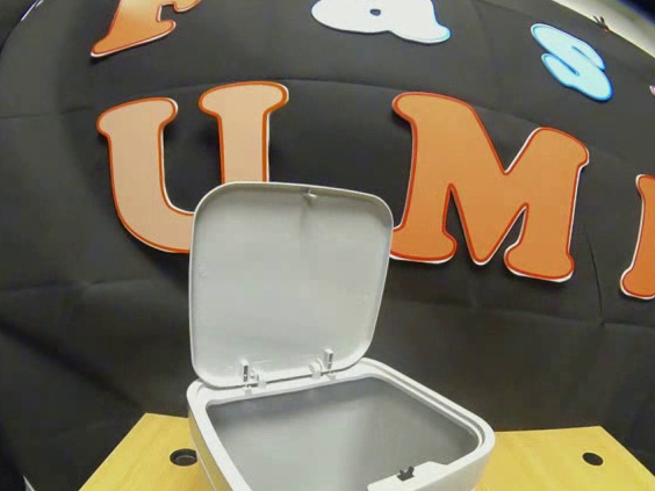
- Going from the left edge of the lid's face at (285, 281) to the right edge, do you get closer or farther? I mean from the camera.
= farther
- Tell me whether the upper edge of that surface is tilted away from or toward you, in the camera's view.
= toward
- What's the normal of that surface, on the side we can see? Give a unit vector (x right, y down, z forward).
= x=0.54, y=0.17, z=-0.83
